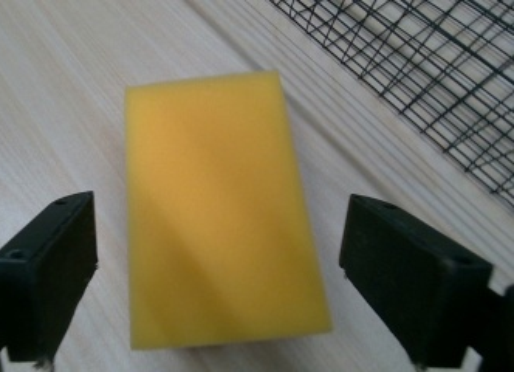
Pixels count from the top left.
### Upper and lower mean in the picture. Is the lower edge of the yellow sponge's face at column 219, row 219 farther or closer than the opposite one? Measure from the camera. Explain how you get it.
Normal (right, down, forward): [0.12, -0.30, -0.95]
Result: closer

